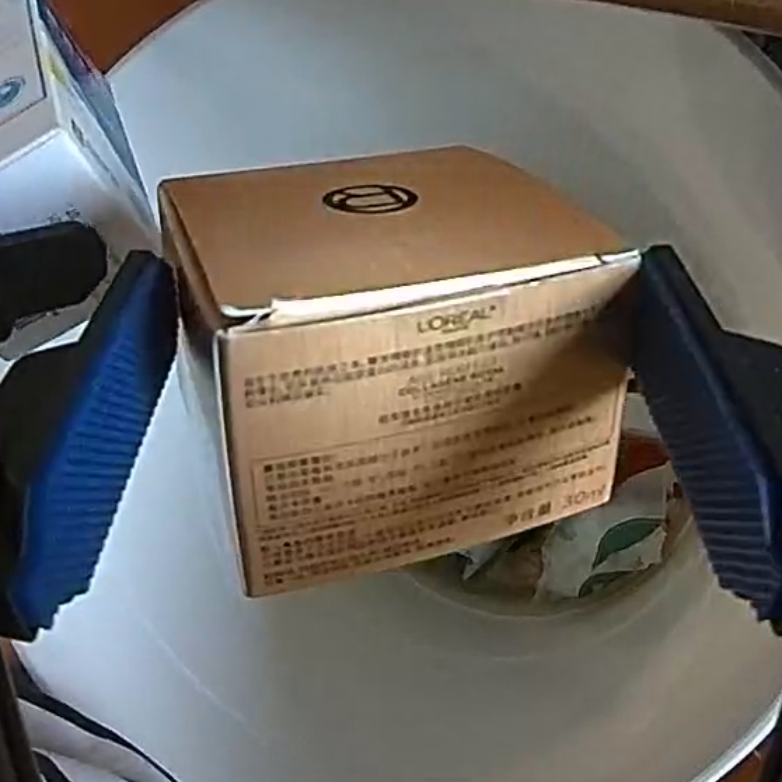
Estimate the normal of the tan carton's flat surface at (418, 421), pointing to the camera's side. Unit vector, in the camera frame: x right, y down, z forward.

(0.32, 0.55, -0.77)

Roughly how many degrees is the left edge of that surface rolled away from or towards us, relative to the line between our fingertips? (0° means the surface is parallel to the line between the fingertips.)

towards by 19°

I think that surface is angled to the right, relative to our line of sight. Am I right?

yes

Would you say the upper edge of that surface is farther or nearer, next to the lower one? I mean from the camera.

nearer

